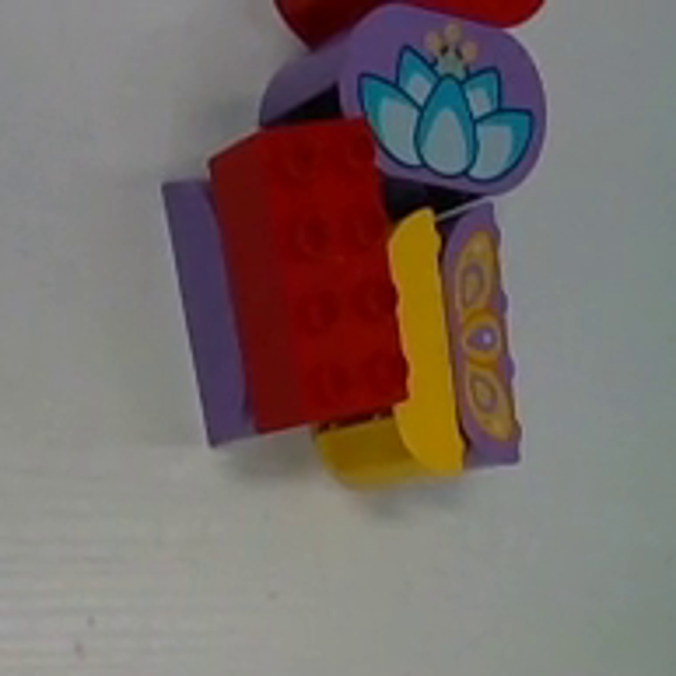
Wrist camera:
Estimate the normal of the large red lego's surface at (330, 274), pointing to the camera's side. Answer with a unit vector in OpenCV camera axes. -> x=0.56, y=-0.16, z=-0.81
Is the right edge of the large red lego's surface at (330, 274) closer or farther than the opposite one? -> Farther.
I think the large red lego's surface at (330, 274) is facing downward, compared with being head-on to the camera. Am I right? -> No.
